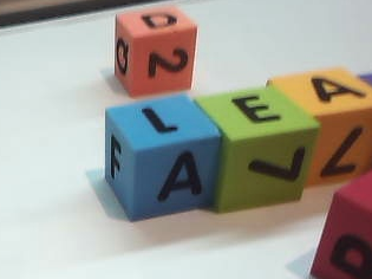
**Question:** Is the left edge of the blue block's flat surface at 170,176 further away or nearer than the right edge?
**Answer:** nearer

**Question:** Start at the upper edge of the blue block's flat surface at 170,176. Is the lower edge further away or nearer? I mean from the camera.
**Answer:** further away

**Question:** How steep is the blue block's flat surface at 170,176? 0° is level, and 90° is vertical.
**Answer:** 90°

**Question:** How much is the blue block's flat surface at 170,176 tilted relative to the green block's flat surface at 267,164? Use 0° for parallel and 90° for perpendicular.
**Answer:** 1°

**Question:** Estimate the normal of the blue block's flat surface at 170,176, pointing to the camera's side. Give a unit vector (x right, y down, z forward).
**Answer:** x=0.40, y=0.50, z=-0.77

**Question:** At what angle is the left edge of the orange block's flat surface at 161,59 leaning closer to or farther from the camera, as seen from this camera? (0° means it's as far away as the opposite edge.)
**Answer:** closer by 21°

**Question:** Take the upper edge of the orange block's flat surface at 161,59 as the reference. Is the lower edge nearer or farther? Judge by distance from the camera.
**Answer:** farther

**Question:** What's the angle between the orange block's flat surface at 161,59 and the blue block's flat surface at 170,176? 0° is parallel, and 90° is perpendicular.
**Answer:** 3°

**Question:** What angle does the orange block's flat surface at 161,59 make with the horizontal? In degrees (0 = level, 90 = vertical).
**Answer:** 90°

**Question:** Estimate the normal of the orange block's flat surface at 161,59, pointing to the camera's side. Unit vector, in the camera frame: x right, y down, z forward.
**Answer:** x=0.36, y=0.50, z=-0.79

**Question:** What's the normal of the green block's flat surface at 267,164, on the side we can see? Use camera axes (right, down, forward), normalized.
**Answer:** x=0.38, y=0.50, z=-0.78

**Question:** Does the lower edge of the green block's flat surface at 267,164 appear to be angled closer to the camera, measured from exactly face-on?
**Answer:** no

